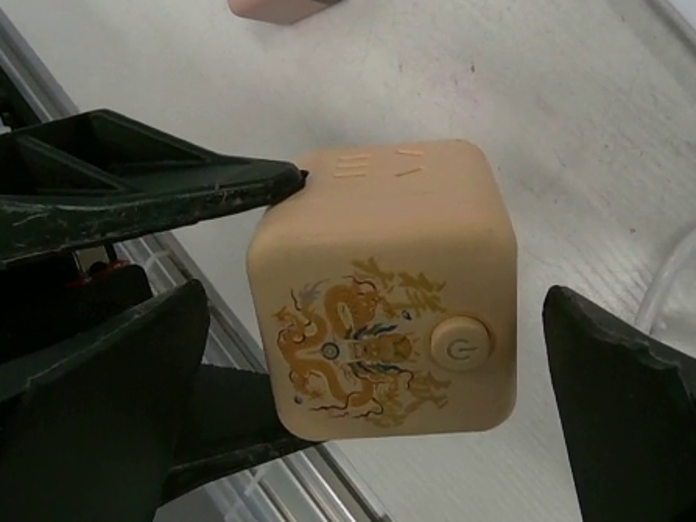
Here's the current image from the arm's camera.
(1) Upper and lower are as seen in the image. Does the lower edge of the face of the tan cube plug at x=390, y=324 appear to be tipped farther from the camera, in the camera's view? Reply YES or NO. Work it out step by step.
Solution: Normal (right, down, forward): (-0.10, 0.47, -0.87)
Result: YES
